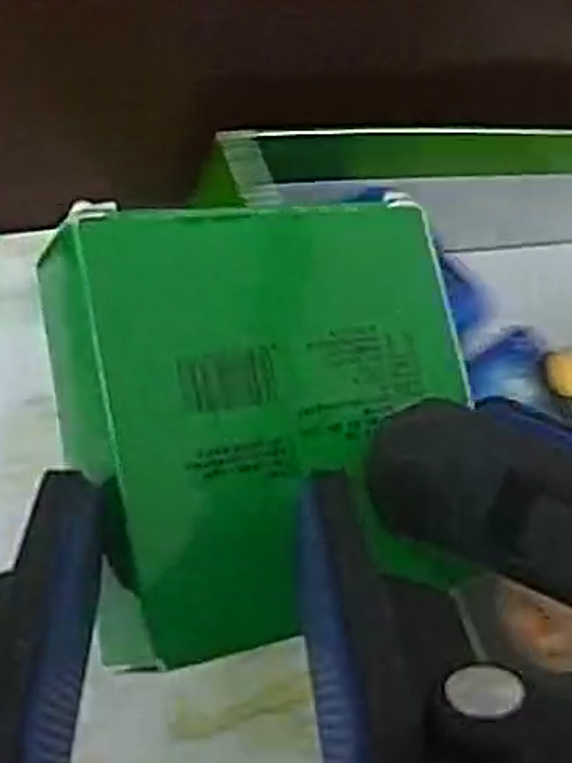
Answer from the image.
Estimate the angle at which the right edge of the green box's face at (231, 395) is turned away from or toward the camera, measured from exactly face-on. 24° away
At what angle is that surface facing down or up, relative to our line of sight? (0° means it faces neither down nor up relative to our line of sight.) 14° up
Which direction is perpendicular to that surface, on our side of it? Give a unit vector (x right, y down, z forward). [0.45, -0.23, -0.86]
